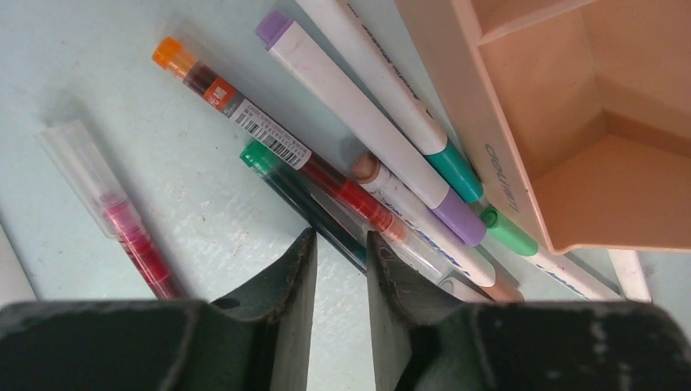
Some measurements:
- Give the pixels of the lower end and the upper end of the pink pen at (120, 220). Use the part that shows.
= (178, 302) and (55, 127)
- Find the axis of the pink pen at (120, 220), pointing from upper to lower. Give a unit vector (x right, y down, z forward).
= (0.30, 0.85, 0.44)
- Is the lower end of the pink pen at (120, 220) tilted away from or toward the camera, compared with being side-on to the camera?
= Away.
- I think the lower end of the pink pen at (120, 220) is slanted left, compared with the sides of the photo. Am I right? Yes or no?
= No.
